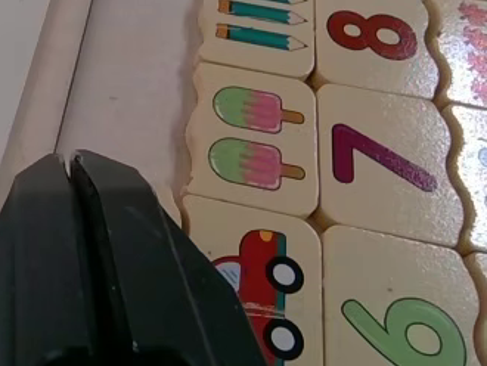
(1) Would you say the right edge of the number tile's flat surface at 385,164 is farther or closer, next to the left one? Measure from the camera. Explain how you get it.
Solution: Normal (right, down, forward): [0.31, -0.43, -0.85]
Result: farther
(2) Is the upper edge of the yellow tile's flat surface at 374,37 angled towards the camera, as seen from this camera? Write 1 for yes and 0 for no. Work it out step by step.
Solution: Normal (right, down, forward): [0.31, -0.44, -0.85]
Result: 0
